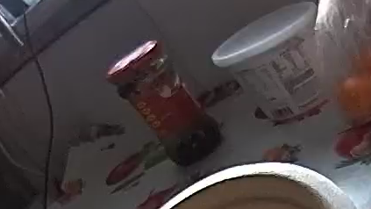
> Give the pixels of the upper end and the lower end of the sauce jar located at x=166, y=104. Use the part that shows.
x=128, y=52 and x=204, y=157
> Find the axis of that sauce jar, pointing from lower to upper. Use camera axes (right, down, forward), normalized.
[-0.55, -0.80, -0.25]
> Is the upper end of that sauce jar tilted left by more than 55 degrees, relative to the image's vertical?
no
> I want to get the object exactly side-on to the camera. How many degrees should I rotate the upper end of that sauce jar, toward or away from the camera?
turn it away from the camera by 14 degrees
